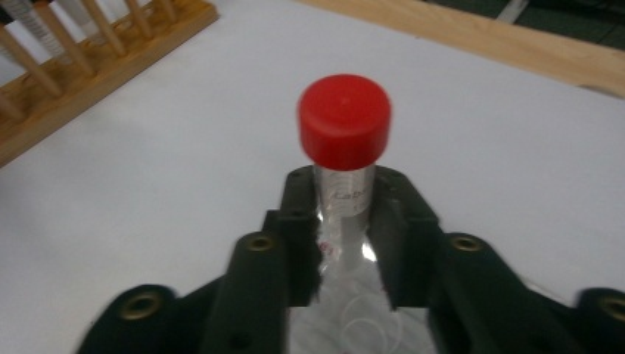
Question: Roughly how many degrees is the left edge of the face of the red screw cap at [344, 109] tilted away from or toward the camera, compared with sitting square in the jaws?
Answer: 4° away

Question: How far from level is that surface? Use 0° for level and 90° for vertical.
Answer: 5°

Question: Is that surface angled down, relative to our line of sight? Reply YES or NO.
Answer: NO

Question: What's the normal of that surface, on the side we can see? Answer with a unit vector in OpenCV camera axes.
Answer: (-0.06, -0.48, -0.87)

